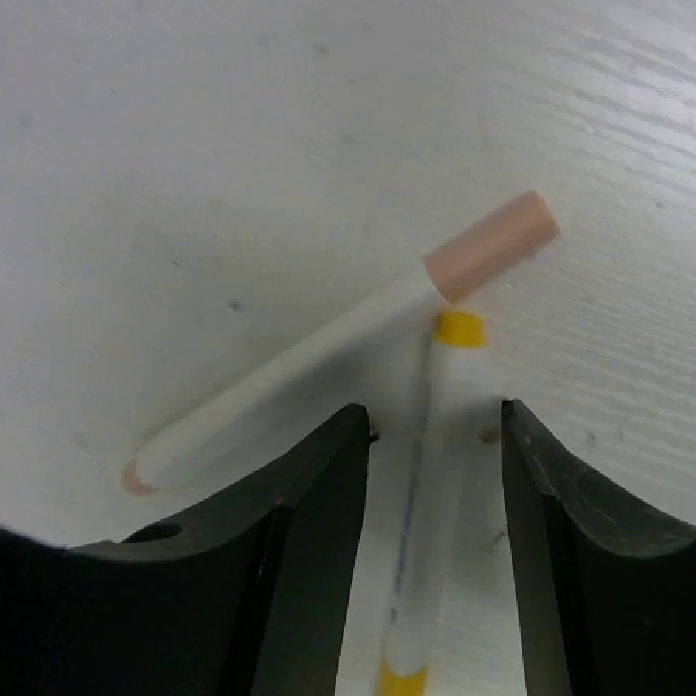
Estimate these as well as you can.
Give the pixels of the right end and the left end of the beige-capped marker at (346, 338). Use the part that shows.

(551, 211) and (119, 480)

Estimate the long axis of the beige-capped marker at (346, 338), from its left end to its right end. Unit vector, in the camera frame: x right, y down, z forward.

(0.81, -0.51, -0.29)

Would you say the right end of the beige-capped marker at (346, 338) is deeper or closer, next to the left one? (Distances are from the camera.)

closer

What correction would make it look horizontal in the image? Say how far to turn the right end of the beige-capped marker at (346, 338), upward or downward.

turn it 32° down

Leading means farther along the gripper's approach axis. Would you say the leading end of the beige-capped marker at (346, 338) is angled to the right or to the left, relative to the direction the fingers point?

right

